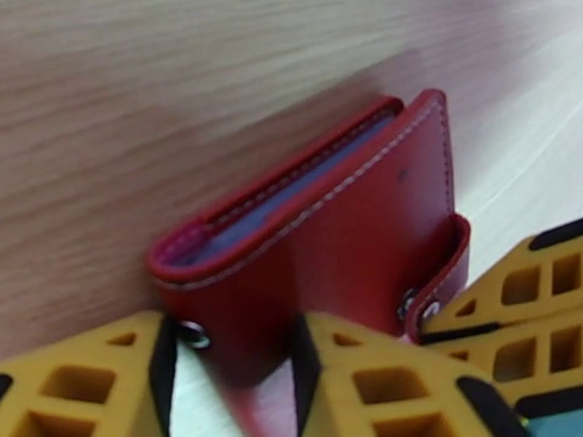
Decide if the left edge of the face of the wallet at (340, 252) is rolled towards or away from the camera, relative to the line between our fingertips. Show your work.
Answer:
Normal (right, down, forward): (0.65, 0.31, -0.70)
Line between the fingertips: (0.99, -0.02, 0.14)
Result: towards the camera
